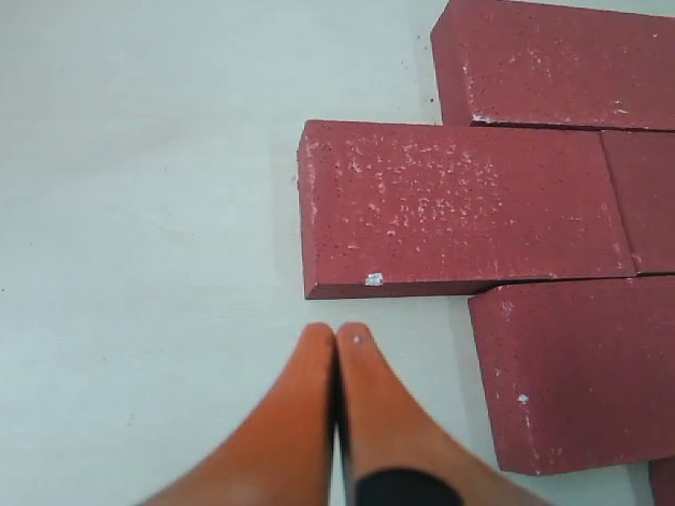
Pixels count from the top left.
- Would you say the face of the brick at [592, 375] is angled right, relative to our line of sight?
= Yes
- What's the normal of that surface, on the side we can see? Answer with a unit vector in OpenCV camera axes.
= (0.20, -0.28, -0.94)
